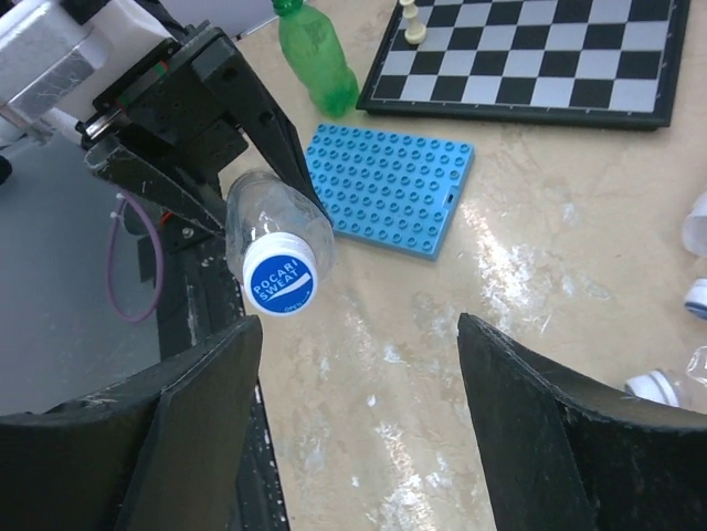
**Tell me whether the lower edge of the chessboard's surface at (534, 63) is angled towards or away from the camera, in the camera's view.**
towards the camera

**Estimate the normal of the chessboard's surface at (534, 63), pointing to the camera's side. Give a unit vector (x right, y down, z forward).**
x=-0.34, y=-0.36, z=-0.87

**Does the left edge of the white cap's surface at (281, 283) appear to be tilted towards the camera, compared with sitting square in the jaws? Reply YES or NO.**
YES

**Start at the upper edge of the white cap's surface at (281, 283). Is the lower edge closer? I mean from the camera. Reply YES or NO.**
NO

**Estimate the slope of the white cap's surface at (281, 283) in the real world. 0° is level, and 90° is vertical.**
48°

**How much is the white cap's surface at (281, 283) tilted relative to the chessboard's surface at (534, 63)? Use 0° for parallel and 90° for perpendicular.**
49°

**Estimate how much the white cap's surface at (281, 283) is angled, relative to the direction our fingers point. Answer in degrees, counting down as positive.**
-33

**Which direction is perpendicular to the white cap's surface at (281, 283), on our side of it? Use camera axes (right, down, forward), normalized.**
x=0.18, y=0.28, z=-0.94

